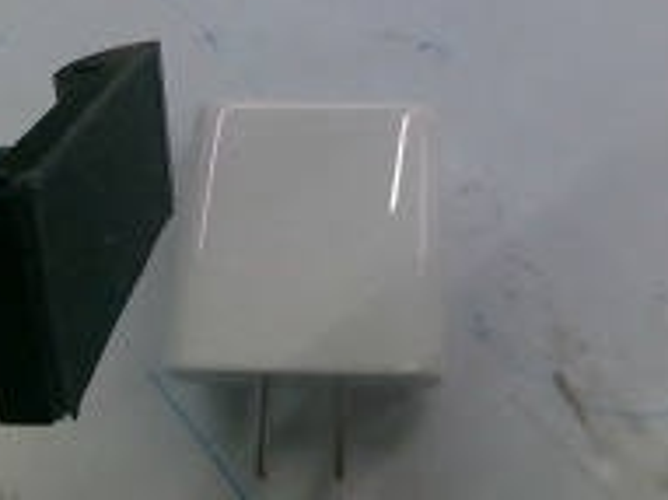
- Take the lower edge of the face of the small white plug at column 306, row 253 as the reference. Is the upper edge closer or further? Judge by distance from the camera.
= Further
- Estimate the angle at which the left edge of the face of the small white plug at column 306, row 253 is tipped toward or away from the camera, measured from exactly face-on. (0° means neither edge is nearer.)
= Away by 3°
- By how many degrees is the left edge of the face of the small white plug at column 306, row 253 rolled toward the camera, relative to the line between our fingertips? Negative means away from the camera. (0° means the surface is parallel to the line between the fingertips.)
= 1
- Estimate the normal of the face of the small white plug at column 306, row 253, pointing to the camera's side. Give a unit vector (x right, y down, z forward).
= x=-0.02, y=-0.27, z=-0.96
